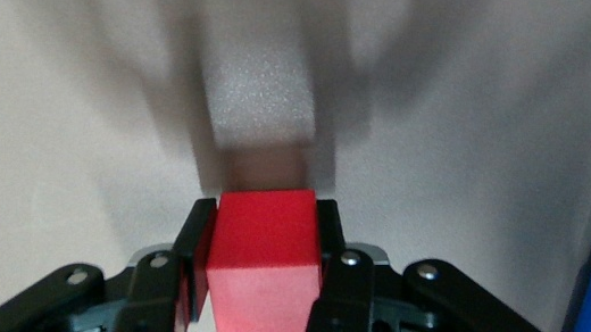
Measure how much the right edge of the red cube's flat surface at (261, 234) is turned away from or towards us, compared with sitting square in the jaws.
3° towards
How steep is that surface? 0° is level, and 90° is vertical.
85°
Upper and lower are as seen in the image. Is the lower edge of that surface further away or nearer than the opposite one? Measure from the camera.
nearer
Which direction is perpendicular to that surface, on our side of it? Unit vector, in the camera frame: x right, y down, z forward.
(-0.06, -0.81, -0.59)
